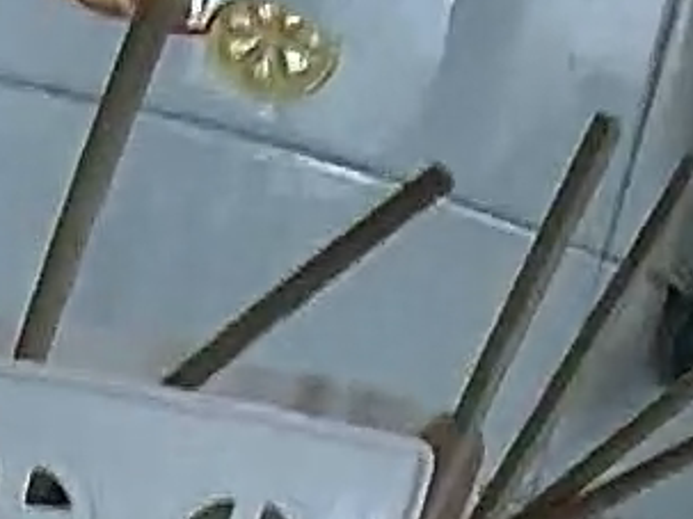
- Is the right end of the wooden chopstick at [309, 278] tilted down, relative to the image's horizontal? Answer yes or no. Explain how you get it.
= Ends: right [448, 171]; left [173, 390]
Result: no
